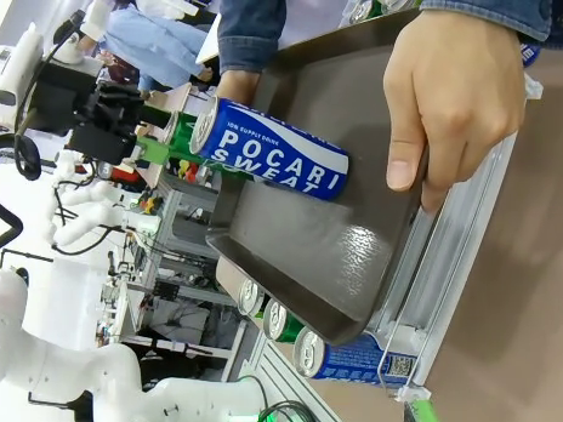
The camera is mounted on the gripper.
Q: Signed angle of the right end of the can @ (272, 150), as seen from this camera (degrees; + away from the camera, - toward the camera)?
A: 23
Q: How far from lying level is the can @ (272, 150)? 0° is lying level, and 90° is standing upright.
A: 88°
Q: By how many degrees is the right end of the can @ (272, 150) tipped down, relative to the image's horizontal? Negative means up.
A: 21
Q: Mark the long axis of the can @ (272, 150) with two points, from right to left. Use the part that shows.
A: (346, 180) and (196, 122)
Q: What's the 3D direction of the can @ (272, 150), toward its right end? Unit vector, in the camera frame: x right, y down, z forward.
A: (0.85, 0.29, 0.44)
